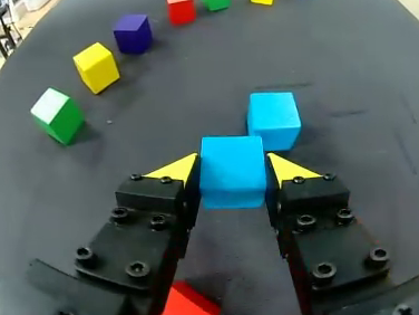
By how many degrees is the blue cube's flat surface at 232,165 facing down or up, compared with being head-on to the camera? Up by 28°
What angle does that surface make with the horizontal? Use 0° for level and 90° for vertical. 4°
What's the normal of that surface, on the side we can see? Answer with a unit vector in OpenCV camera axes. [-0.07, -0.51, -0.86]
